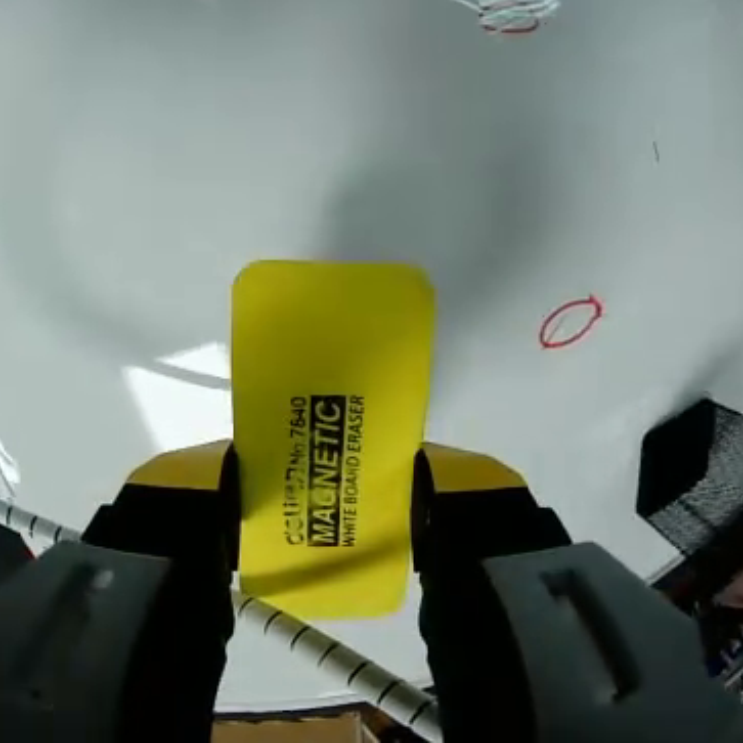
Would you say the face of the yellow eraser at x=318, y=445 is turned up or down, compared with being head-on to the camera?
Down.

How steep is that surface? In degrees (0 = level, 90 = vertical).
7 degrees.

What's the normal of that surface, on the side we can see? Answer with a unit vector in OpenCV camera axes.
(0.16, 0.18, -0.97)

